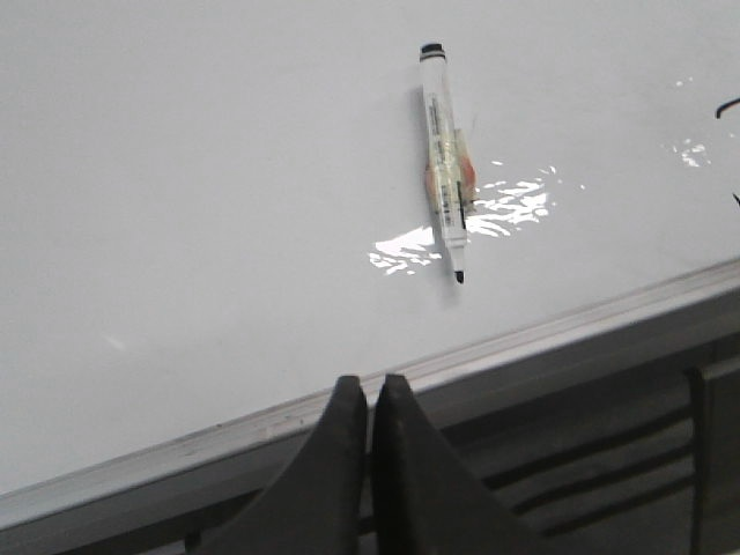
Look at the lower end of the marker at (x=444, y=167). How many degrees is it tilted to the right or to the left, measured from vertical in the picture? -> right by 7°
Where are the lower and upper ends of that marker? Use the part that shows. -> (x=460, y=282) and (x=429, y=44)
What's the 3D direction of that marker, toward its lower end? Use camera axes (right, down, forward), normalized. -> x=0.13, y=0.99, z=0.05
